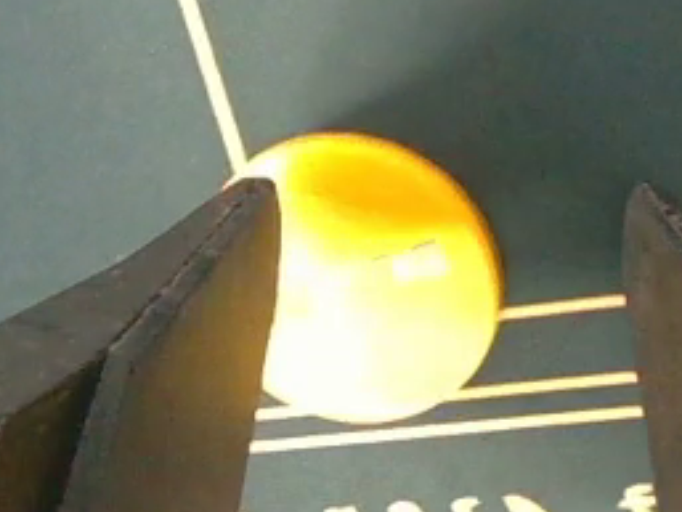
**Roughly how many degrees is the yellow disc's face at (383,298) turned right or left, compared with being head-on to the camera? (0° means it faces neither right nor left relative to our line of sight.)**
left by 17°

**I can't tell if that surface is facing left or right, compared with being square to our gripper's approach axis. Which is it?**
left

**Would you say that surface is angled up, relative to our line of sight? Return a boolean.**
false

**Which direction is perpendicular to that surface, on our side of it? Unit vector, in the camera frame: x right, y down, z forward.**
x=-0.29, y=0.48, z=-0.83

